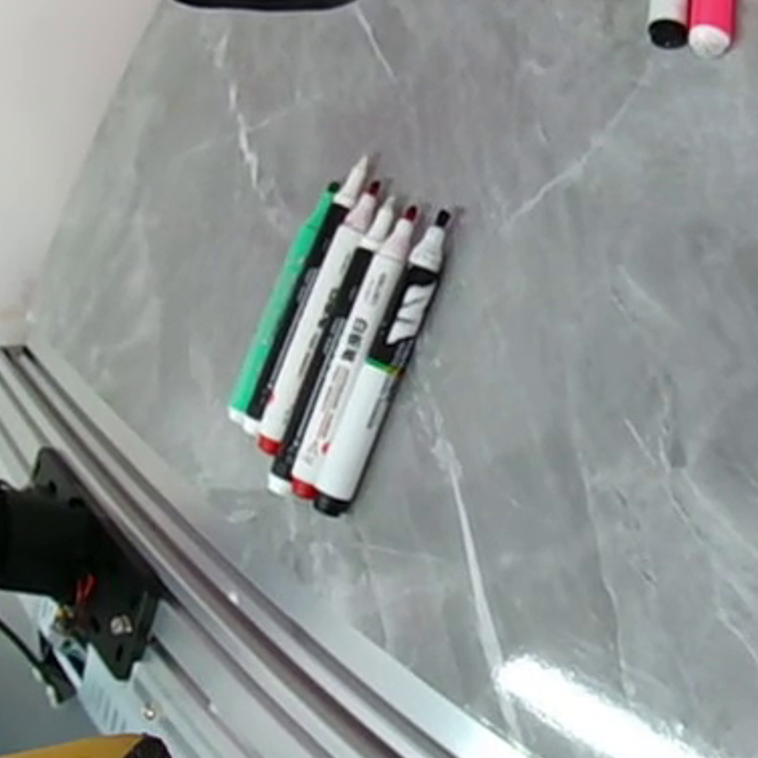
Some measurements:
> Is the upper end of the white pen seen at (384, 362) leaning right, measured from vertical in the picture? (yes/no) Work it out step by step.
Ends: upper (448, 211); lower (325, 513)
Result: yes
